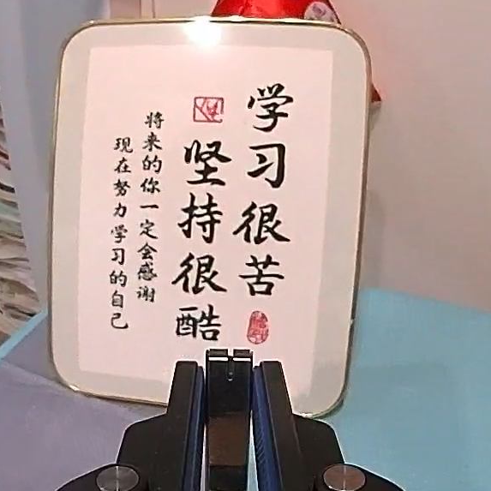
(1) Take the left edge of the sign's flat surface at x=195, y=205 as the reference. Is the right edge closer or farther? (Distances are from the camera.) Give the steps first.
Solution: Normal (right, down, forward): x=-0.08, y=0.11, z=-0.99
Result: closer
